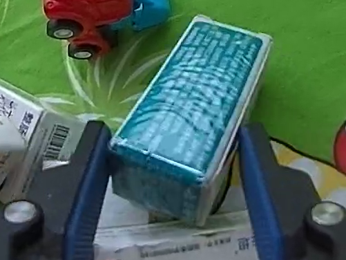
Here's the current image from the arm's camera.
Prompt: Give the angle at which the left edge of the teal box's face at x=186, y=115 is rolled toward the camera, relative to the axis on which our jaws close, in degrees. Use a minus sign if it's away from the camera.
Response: 3

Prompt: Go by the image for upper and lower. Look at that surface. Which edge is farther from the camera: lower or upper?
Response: upper

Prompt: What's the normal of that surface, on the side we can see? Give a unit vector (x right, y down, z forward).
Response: [0.06, -0.63, -0.77]

